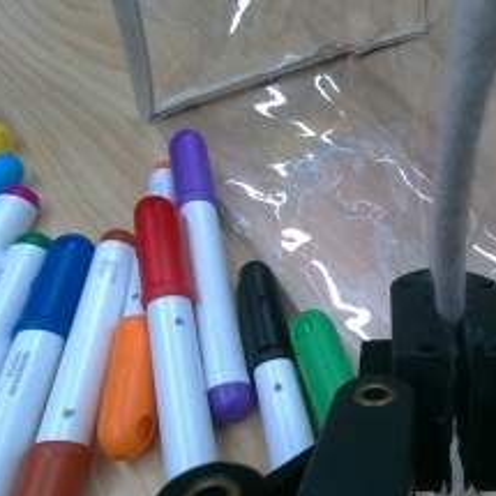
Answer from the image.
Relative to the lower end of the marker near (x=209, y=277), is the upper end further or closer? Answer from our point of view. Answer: further
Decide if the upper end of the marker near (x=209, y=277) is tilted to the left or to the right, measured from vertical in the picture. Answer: left
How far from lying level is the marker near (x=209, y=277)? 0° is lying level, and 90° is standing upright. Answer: 4 degrees
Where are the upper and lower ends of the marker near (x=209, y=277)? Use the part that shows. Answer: (x=184, y=130) and (x=234, y=421)
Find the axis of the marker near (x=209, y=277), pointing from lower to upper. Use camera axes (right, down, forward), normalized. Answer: (-0.16, -0.77, 0.62)
